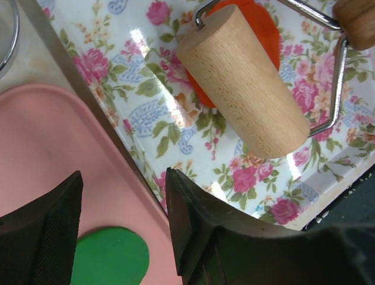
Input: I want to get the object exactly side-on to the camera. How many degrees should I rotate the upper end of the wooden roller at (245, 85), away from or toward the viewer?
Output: Turn it 25° away from the viewer.
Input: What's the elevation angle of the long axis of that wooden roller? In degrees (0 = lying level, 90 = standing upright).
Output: 3°.
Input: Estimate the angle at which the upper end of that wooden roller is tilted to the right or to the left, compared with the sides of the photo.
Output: 33° to the left.
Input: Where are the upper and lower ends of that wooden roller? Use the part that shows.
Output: (202, 20) and (290, 153)
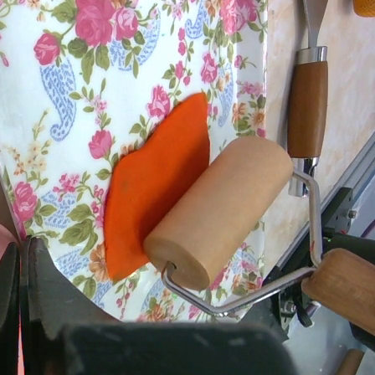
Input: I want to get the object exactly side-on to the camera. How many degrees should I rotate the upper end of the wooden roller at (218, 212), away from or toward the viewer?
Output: Turn it 29° toward the viewer.
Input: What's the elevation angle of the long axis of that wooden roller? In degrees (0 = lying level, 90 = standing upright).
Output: 6°.
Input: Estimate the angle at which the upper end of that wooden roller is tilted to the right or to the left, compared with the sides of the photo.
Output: 39° to the right.
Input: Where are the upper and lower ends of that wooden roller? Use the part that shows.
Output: (274, 142) and (167, 276)
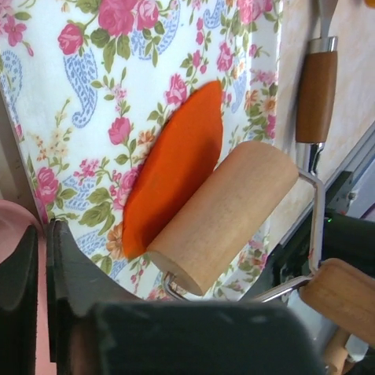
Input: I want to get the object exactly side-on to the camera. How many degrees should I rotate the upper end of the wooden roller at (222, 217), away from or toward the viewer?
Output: Turn it 20° toward the viewer.
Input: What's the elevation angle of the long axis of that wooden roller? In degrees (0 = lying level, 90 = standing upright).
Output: 7°.
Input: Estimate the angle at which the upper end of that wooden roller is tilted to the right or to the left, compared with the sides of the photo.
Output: 38° to the right.
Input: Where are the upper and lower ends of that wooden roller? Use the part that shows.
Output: (276, 148) and (173, 280)
